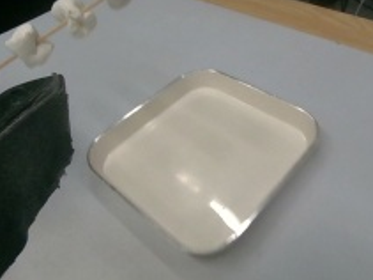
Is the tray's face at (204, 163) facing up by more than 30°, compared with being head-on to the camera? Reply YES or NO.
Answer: YES
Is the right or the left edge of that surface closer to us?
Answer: Right.
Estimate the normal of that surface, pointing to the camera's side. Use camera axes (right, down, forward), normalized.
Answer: (-0.17, -0.68, -0.71)
